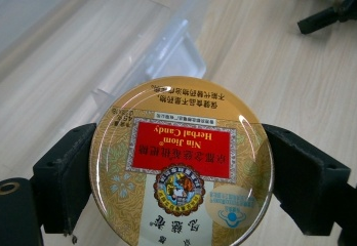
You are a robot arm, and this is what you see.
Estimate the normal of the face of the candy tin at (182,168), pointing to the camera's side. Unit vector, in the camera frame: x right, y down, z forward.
[0.13, -0.31, -0.94]
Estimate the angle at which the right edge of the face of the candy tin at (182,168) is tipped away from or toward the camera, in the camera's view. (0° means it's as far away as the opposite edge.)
Away by 8 degrees.
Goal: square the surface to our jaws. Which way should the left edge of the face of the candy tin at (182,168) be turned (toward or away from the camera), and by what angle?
Turn it away from the camera by 2 degrees.
